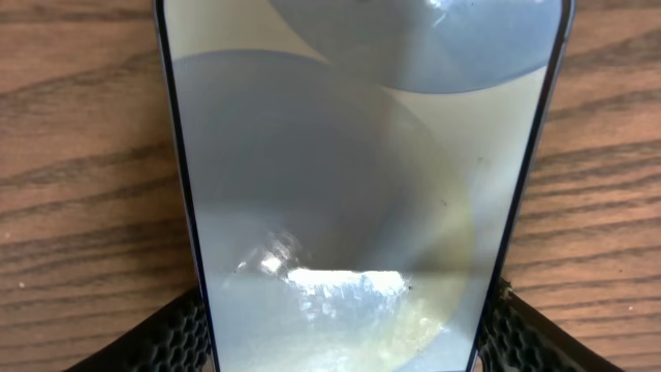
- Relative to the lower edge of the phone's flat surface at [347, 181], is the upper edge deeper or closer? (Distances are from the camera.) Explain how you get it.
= Normal (right, down, forward): x=-0.02, y=0.40, z=-0.92
Result: closer
